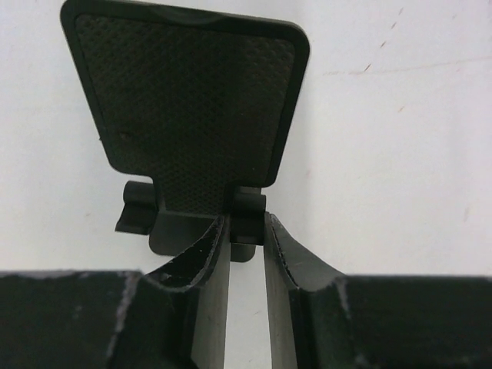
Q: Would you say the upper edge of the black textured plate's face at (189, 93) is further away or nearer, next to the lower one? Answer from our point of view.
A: Nearer.
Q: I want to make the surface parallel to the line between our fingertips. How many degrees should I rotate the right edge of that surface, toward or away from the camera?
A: Turn it 2° away from the camera.
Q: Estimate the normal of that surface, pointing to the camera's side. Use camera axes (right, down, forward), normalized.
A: x=-0.05, y=0.77, z=-0.64
